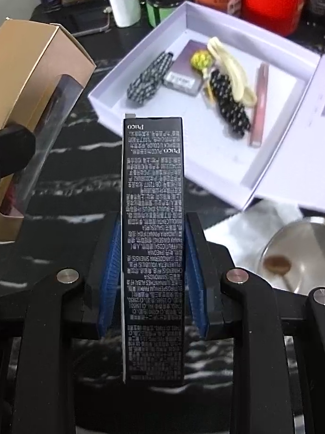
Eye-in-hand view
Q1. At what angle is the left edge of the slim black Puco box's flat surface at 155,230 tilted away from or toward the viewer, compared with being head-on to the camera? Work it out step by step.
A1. Normal (right, down, forward): [-0.01, -0.04, -1.00]
Result: away from the viewer by 2°

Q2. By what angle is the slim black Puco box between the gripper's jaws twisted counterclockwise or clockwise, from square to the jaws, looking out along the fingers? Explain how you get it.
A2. Ends: upper 150,118; lower 153,385
Axis, lower to upper (right, down, forward): [-0.02, -1.00, 0.06]
Fingers: [-0.03, -0.49, 0.87]
Result: counterclockwise by 1°

